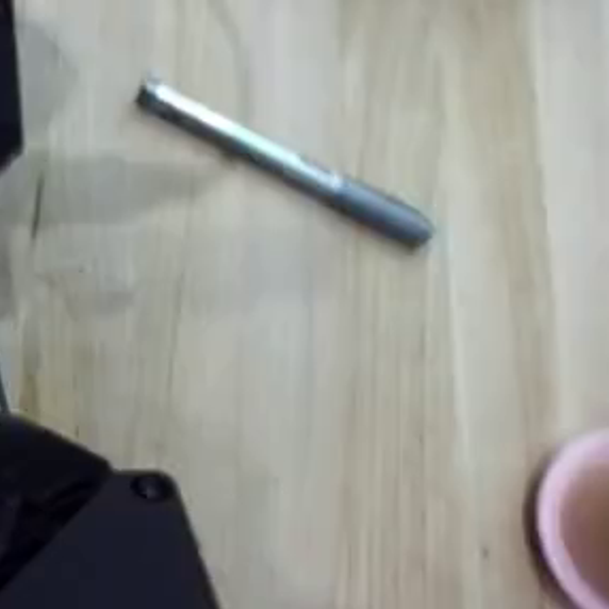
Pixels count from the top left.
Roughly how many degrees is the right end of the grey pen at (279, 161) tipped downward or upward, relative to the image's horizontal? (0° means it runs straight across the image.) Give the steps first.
Ends: right (430, 236); left (139, 91)
Result: Down by 26°
